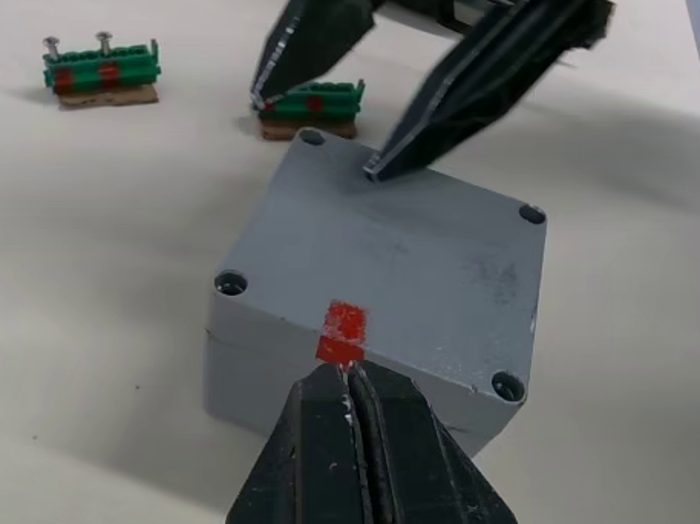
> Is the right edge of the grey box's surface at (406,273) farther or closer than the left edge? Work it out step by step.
Normal (right, down, forward): x=0.25, y=-0.67, z=-0.70
Result: Farther.
